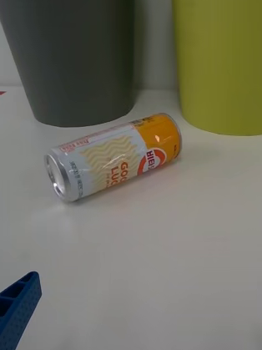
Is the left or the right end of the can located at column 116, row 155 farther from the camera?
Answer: Right.
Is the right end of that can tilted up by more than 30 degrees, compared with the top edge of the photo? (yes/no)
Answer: No.
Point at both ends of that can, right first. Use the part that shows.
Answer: column 179, row 131 and column 50, row 181
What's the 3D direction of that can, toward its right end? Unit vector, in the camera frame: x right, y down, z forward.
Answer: (0.85, -0.36, 0.38)
